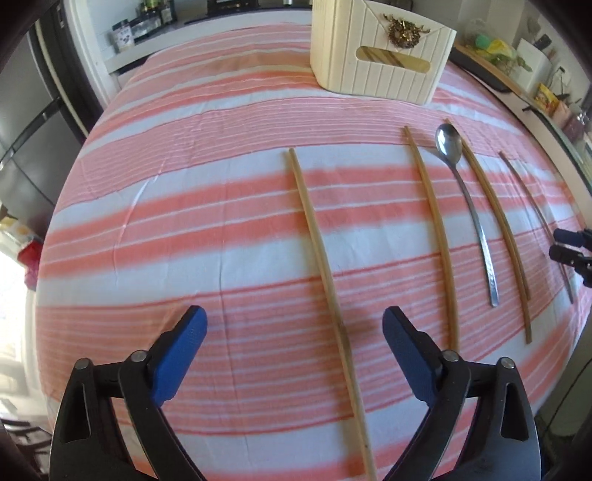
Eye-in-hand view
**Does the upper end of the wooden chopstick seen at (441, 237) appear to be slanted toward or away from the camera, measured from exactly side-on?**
Away.

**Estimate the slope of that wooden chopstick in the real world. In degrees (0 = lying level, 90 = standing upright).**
0 degrees.

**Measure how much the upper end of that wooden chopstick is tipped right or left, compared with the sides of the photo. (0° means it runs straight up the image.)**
Left by 12 degrees.

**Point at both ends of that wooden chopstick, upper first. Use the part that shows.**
(404, 126) and (453, 352)

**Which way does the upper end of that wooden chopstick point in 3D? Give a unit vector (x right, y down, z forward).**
[0.06, -0.90, 0.43]

